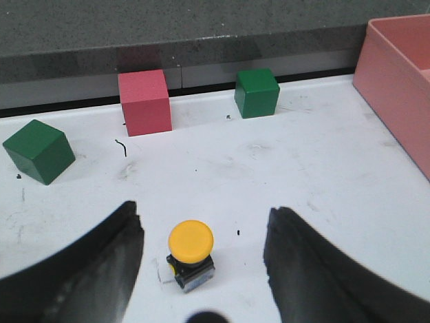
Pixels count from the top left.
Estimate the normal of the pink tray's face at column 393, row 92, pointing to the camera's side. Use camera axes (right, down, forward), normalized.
(-0.97, 0.22, -0.11)
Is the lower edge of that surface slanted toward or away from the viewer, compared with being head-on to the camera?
Away.
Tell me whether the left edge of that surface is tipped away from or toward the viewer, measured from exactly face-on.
Away.
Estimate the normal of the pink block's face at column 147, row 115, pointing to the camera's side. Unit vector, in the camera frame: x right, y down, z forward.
(0.23, 0.77, -0.59)
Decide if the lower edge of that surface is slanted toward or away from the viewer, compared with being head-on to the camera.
Away.
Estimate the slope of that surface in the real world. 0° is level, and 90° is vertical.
89°.
